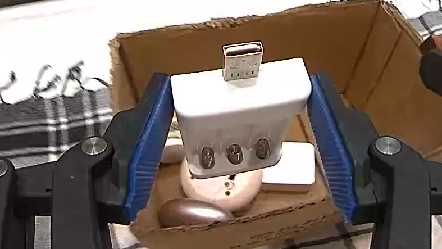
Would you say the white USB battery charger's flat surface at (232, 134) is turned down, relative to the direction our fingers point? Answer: Yep
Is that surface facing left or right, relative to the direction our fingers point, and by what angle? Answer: 7° right
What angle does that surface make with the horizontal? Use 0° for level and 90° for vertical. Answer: 83°
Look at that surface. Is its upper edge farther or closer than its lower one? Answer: Closer
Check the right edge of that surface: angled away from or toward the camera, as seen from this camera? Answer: Away from the camera
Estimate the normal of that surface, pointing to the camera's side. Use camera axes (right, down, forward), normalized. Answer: x=0.09, y=0.82, z=-0.57
